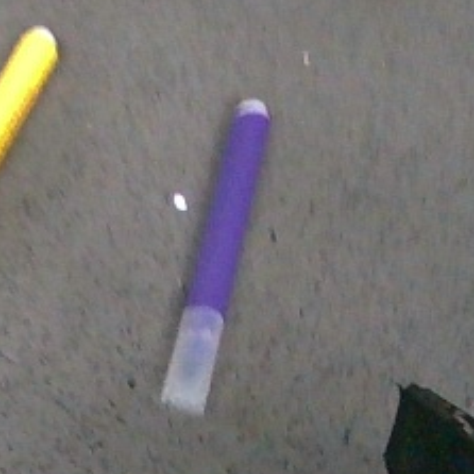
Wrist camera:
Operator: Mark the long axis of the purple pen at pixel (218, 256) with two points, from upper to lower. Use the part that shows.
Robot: (256, 100) and (180, 409)
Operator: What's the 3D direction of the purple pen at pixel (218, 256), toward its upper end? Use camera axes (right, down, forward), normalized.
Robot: x=0.20, y=-0.87, z=0.44
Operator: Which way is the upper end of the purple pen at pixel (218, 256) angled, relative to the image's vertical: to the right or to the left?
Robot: right
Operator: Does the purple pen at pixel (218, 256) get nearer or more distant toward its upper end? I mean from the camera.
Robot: more distant
